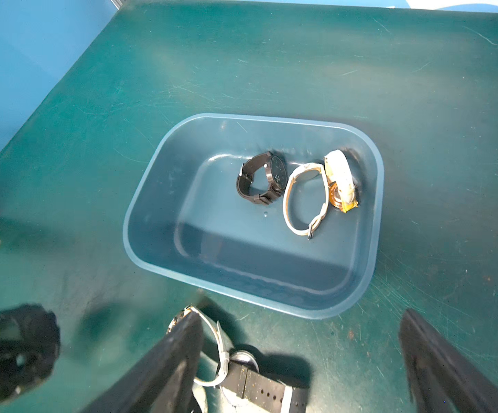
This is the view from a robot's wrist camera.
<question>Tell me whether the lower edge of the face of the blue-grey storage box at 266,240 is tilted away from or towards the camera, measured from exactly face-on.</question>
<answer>towards</answer>
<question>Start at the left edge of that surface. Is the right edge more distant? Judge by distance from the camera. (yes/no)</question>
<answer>no</answer>
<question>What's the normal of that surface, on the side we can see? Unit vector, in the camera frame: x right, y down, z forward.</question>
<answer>[-0.34, -0.33, -0.88]</answer>
